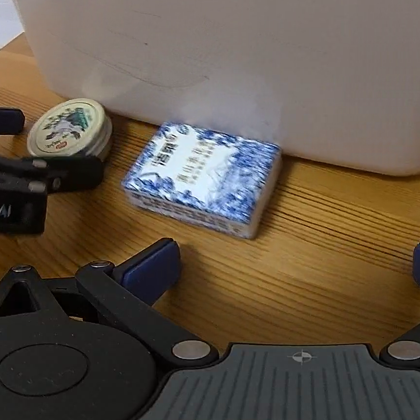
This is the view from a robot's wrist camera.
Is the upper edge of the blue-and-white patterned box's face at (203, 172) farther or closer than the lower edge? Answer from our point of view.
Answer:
Farther
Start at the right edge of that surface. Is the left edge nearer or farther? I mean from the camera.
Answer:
Farther
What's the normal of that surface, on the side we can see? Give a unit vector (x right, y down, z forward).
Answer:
x=-0.14, y=-0.58, z=-0.80
